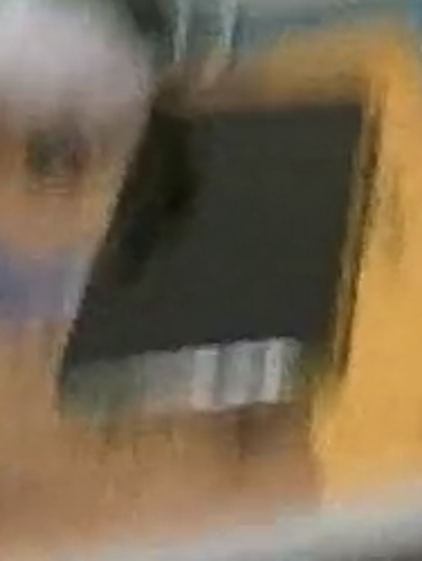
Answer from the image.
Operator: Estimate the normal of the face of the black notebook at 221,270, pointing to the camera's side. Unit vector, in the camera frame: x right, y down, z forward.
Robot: x=-0.09, y=-0.86, z=-0.51
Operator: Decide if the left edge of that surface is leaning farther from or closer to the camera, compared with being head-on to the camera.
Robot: Farther from the camera.
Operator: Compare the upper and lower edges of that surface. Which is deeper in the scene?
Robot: The upper edge.
